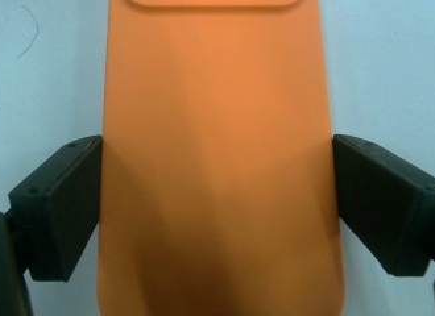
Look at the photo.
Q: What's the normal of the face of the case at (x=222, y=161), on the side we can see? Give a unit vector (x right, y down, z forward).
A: (0.09, -0.14, -0.99)
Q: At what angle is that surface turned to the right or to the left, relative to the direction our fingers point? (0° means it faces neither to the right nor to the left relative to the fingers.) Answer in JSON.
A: {"direction": "none", "degrees": 0}
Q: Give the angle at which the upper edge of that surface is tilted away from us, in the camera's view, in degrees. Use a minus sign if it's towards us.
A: 8
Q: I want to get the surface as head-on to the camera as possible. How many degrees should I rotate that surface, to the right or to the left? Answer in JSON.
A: {"turn": "left", "degrees": 6}
